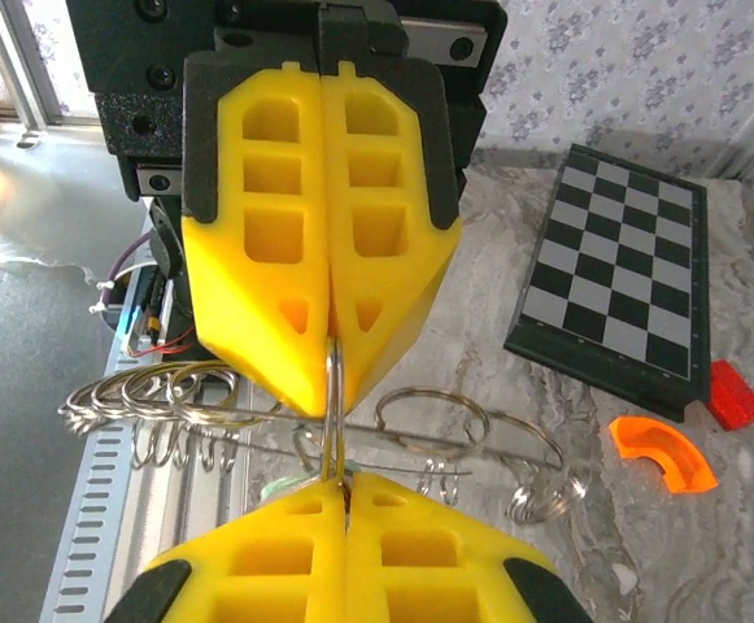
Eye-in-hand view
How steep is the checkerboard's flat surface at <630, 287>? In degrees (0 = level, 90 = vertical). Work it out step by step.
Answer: Normal (right, down, forward): (0.15, -0.62, -0.77)
Up: (0.16, -0.62, -0.77)
Result: 0°
